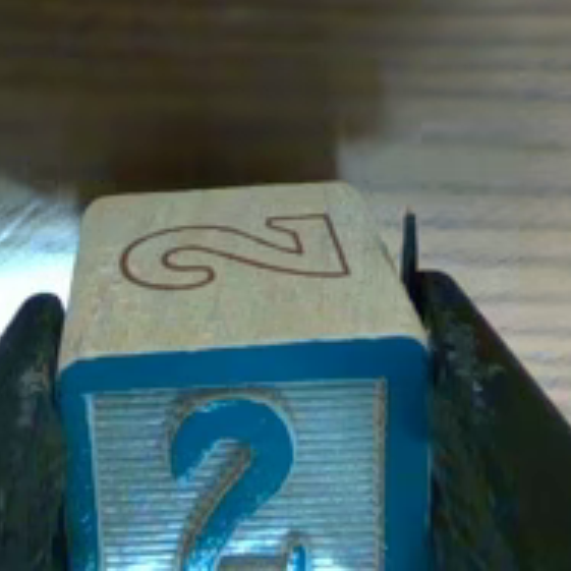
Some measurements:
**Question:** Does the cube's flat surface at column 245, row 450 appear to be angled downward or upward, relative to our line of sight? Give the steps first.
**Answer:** Normal (right, down, forward): (0.16, 0.49, -0.86)
Result: Downward

